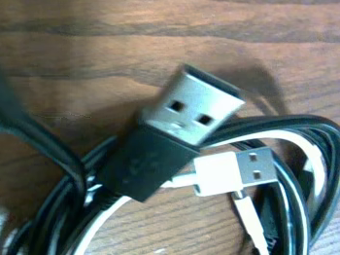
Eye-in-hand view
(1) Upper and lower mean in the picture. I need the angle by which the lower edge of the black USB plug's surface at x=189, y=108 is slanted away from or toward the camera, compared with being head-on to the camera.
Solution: 24° away
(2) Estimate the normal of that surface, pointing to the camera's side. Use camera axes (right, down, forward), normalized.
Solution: x=-0.02, y=0.45, z=-0.89
